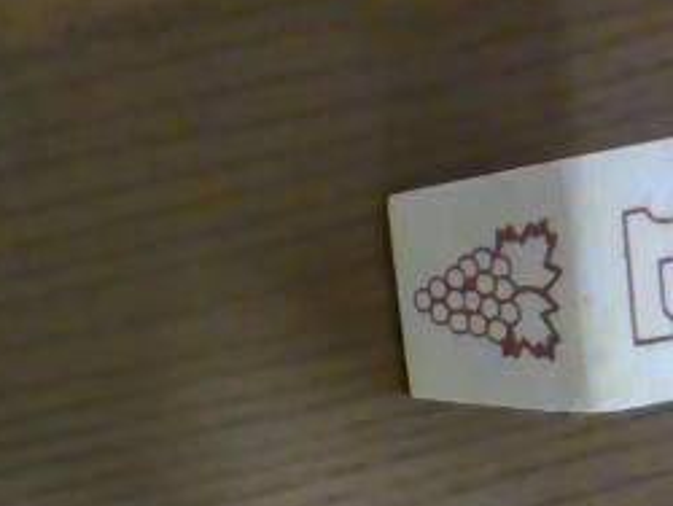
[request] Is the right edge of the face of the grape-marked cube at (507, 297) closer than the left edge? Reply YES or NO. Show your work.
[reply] Normal (right, down, forward): x=-0.81, y=0.12, z=-0.57
Result: YES
